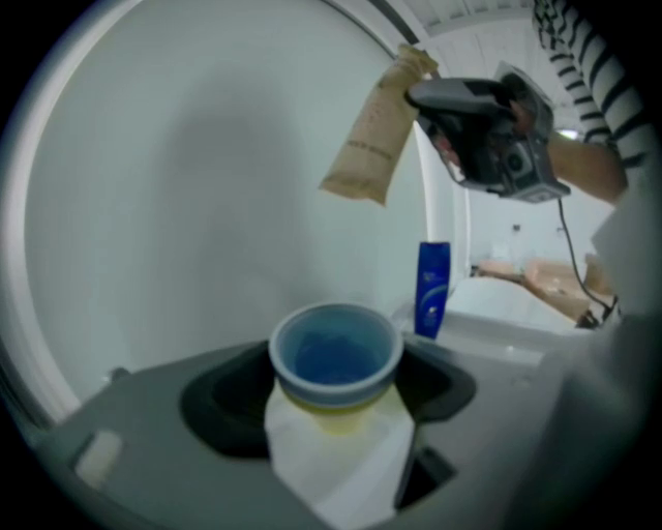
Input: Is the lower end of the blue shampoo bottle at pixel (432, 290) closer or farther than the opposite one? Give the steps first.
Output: Ends: lower (425, 337); upper (435, 242)
Axis, upper to lower (right, down, forward): [0.03, 0.99, 0.15]
Result: farther
